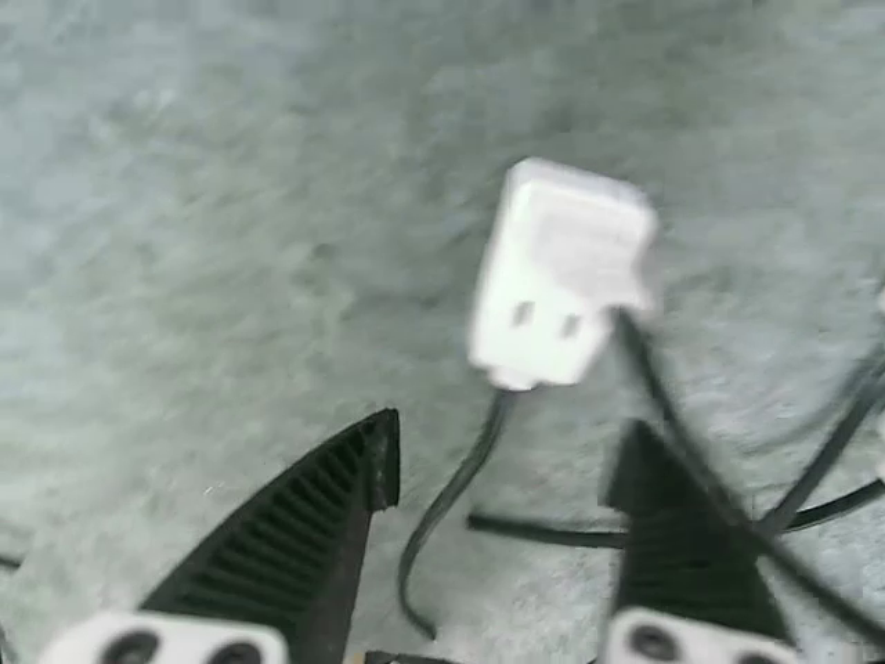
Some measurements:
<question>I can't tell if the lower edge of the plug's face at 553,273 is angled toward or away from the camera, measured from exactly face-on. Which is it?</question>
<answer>Away from the camera.</answer>
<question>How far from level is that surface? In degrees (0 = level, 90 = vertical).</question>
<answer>2°.</answer>
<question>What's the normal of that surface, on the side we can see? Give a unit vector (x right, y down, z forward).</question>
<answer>x=-0.05, y=0.51, z=-0.86</answer>
